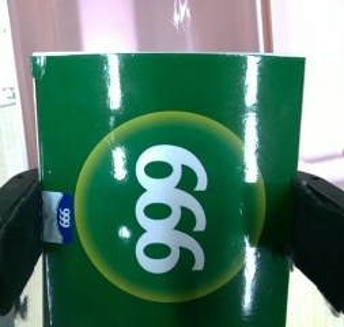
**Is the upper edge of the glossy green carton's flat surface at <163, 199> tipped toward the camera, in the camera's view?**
yes

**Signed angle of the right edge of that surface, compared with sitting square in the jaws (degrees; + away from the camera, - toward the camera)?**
-1

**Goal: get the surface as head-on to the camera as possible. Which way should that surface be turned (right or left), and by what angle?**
turn it left by 5°

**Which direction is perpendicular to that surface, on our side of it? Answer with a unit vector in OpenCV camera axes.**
(0.12, 0.15, -0.98)

